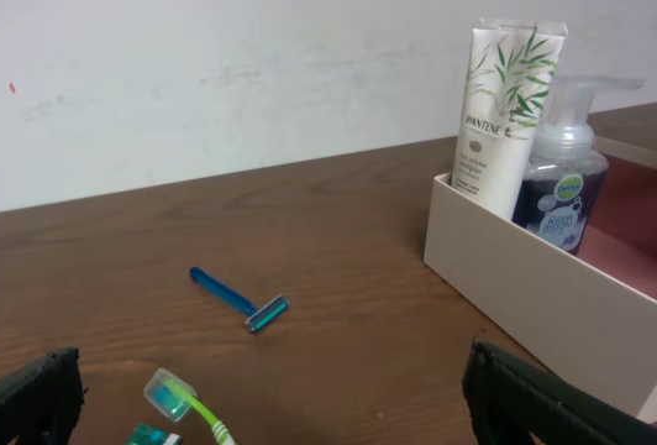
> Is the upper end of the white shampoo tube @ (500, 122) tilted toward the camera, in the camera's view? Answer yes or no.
yes
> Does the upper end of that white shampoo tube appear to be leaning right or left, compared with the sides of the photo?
right
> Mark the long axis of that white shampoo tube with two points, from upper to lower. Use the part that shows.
(522, 17) and (479, 215)
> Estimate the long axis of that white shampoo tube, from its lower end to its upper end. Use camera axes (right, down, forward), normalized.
(0.03, -0.89, -0.46)
